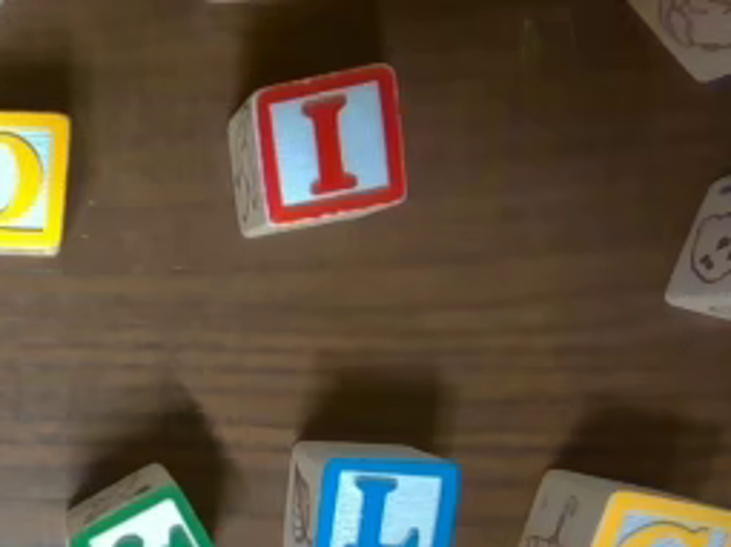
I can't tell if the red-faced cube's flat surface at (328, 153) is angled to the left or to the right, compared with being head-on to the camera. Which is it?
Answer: right
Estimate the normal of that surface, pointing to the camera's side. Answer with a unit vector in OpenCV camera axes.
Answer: x=0.29, y=-0.02, z=-0.96
